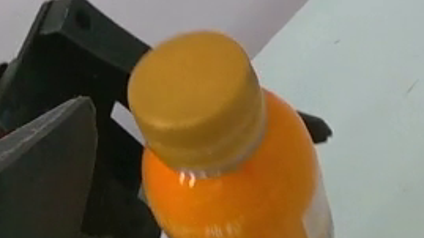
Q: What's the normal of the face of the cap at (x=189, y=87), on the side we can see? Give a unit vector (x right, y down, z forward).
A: (-0.25, -0.55, -0.80)
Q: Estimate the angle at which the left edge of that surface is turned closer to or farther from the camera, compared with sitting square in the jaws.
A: farther from the camera by 10 degrees
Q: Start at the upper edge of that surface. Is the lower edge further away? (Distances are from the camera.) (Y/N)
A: N
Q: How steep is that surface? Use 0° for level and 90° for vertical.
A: 21 degrees
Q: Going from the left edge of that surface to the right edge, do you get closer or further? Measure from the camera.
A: closer
